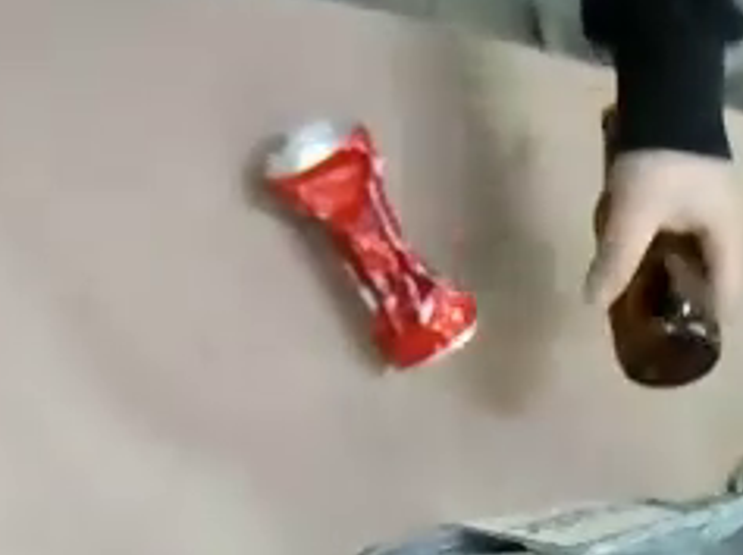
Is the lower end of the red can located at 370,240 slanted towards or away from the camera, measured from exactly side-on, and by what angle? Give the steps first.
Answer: Ends: lower 440,357; upper 300,123
Axis, upper to lower (right, down, forward): (0.51, 0.85, 0.13)
Result: away by 6°
